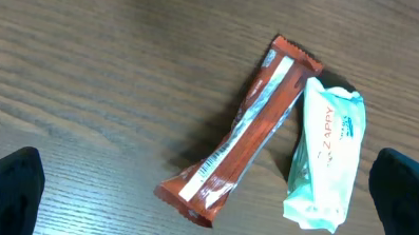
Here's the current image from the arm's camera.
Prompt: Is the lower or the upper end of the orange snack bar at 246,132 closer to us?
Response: lower

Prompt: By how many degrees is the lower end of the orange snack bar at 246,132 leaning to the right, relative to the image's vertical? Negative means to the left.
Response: -35

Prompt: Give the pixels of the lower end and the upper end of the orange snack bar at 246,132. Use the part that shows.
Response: 185,220 and 303,50

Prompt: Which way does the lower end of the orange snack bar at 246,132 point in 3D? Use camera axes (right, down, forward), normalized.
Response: x=-0.59, y=0.77, z=-0.24

